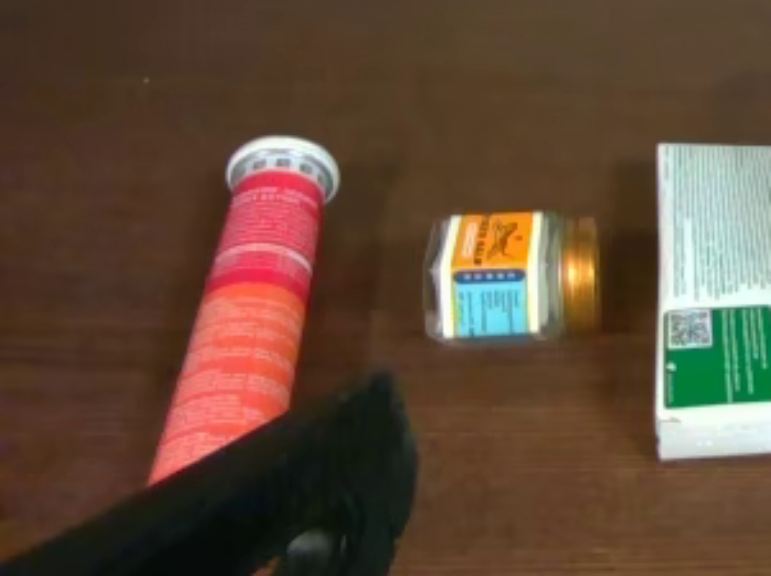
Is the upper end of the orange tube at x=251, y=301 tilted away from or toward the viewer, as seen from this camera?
Away
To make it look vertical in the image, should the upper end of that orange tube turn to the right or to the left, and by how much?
Turn it 15° left
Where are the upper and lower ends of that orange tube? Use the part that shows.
x=294, y=138 and x=202, y=483
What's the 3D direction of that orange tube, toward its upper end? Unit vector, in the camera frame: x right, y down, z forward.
[0.05, -0.75, 0.66]
